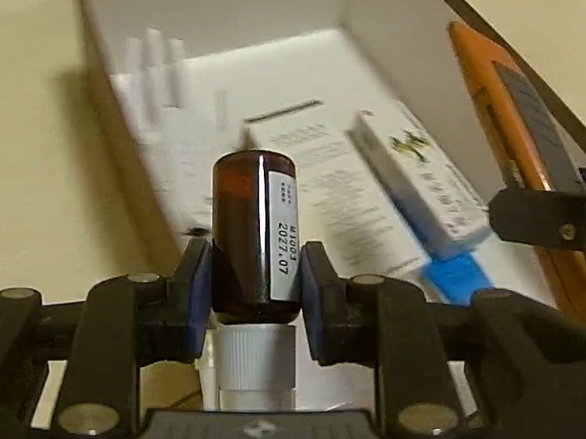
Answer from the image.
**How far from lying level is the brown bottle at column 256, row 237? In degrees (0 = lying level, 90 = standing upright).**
10 degrees.

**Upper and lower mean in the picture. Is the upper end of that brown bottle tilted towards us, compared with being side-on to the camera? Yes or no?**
No.

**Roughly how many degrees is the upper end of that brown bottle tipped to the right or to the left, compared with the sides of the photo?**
Right by 1 degree.

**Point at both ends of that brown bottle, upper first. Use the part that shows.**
column 257, row 150 and column 255, row 323

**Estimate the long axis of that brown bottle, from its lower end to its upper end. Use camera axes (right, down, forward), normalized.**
(-0.02, -0.93, 0.36)

